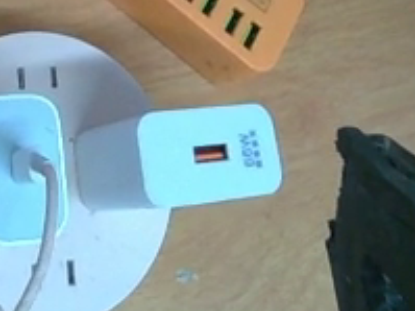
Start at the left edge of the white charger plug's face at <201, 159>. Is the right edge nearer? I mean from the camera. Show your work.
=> Normal (right, down, forward): [0.51, -0.10, -0.85]
Result: No
